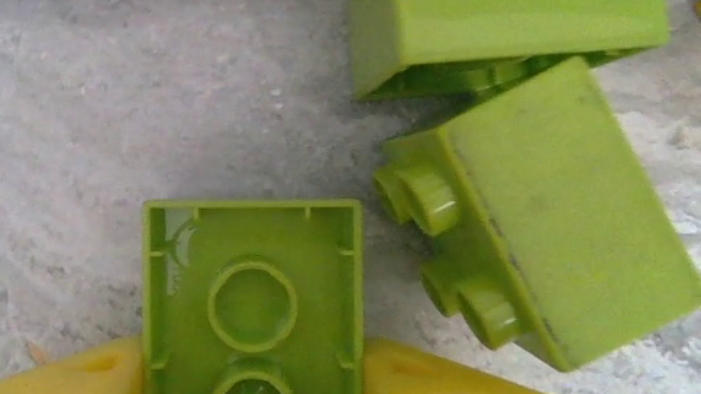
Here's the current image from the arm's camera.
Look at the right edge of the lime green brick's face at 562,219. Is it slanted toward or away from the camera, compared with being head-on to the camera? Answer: Away
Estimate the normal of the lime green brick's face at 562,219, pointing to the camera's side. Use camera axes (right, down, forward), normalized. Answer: x=0.13, y=0.03, z=-0.99
